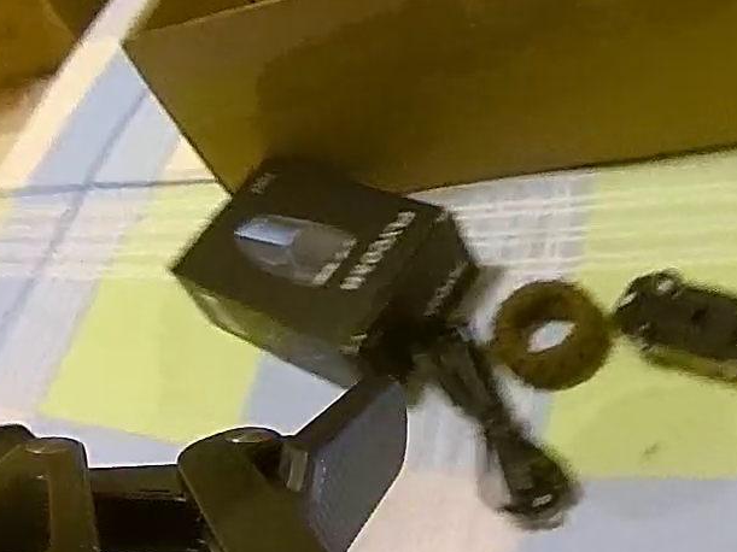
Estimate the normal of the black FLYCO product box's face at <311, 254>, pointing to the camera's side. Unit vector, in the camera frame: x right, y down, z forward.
[-0.42, -0.61, -0.67]

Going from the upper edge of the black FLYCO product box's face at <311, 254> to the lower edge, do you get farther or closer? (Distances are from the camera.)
closer

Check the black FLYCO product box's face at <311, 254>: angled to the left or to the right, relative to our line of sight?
left

